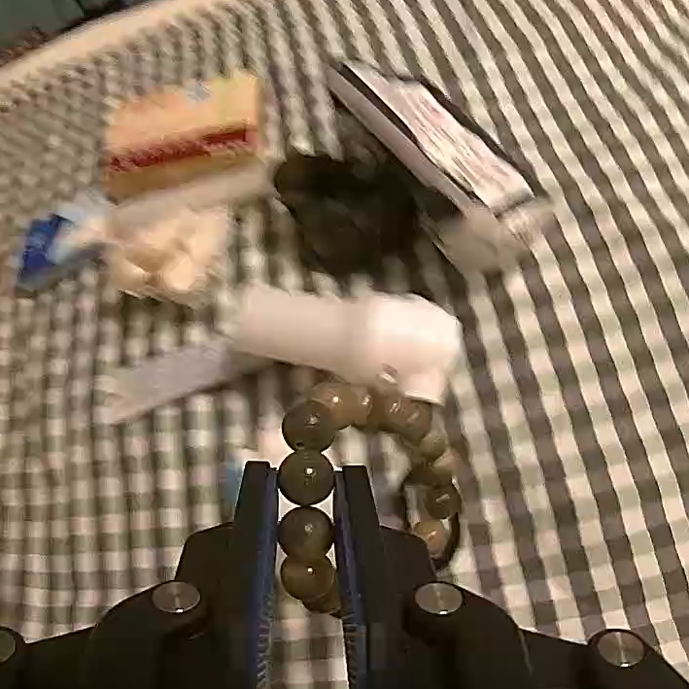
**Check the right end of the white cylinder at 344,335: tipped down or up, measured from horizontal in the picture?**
Down

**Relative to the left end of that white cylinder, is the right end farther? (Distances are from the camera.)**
No

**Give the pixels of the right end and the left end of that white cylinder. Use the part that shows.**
458,354 and 230,316

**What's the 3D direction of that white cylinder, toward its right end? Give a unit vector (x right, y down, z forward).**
[0.96, 0.16, -0.23]

